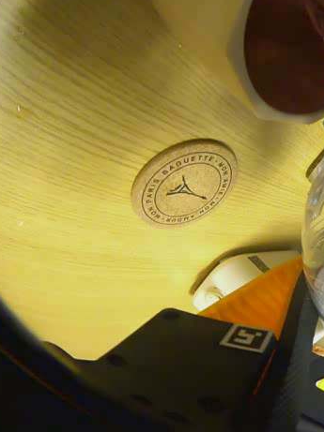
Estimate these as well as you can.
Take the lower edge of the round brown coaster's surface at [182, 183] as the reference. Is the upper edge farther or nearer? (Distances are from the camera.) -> Nearer.
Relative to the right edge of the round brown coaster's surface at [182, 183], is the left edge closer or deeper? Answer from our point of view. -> Closer.
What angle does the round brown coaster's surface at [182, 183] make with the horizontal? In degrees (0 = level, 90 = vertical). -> 2 degrees.
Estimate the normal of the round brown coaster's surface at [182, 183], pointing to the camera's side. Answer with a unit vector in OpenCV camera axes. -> (0.47, 0.63, -0.62)
